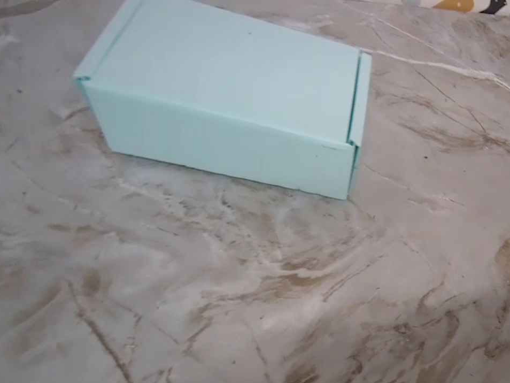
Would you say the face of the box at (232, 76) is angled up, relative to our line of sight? yes
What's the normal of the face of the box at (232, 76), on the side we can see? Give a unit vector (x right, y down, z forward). (-0.08, -0.70, -0.71)
